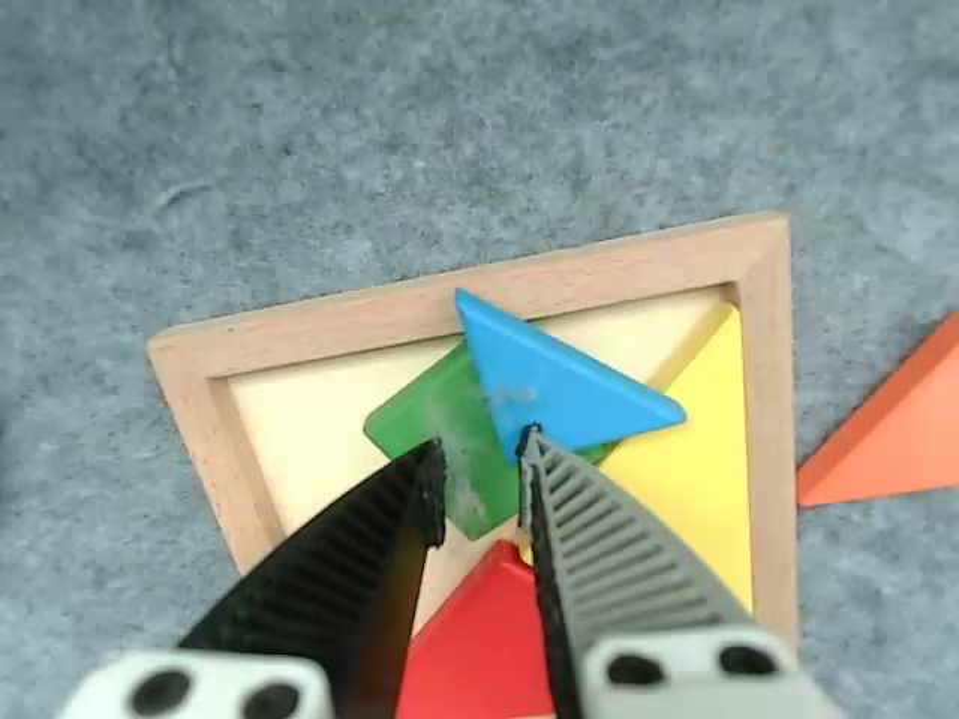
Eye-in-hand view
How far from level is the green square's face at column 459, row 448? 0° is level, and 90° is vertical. 2°.
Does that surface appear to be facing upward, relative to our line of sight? No.
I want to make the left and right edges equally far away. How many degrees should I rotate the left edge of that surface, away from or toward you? Turn it toward me by 5°.
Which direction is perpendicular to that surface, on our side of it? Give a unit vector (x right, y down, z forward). x=-0.05, y=0.38, z=-0.92
